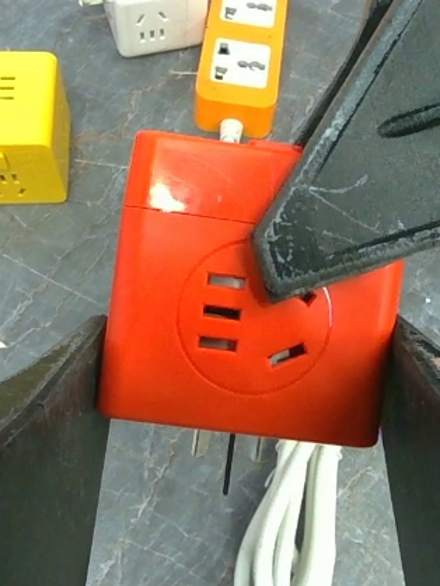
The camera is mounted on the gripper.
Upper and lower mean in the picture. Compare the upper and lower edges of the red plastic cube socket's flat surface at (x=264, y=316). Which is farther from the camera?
the lower edge
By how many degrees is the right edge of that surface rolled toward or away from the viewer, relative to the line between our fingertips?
away from the viewer by 3 deg
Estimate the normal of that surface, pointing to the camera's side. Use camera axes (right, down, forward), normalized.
[0.00, 0.13, -0.99]
